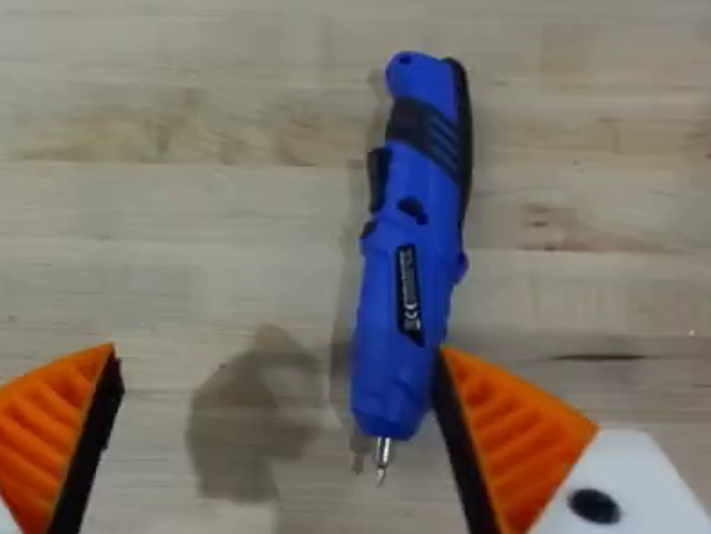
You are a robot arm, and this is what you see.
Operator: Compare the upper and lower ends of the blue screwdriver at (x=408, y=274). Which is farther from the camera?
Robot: The upper end
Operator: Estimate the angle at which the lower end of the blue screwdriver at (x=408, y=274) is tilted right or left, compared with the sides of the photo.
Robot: Left by 8 degrees
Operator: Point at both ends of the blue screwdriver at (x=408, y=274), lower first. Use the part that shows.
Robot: (x=378, y=482) and (x=440, y=54)
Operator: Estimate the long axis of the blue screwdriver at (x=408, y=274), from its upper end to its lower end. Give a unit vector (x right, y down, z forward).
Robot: x=-0.14, y=0.96, z=-0.23
